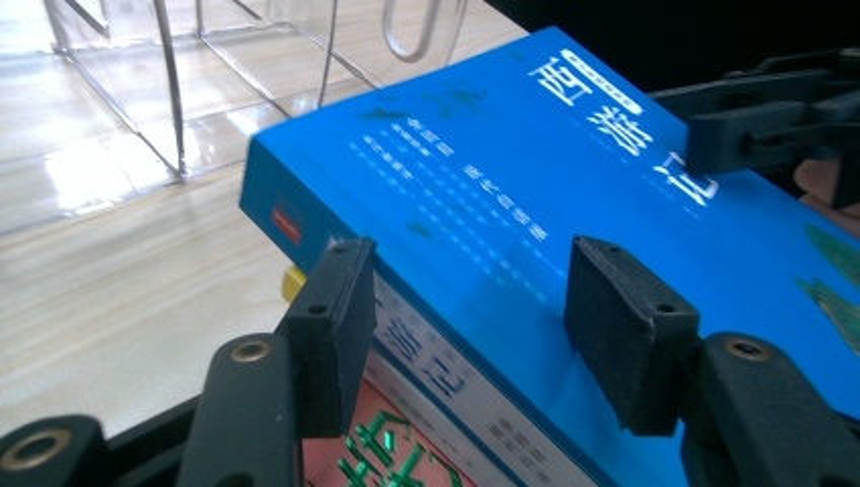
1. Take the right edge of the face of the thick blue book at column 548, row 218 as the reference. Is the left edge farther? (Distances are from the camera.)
no
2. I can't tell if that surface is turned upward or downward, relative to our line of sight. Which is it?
upward
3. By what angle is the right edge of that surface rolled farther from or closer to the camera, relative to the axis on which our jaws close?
farther from the camera by 17°
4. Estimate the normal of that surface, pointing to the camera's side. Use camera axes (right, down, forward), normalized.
x=0.29, y=-0.59, z=-0.75
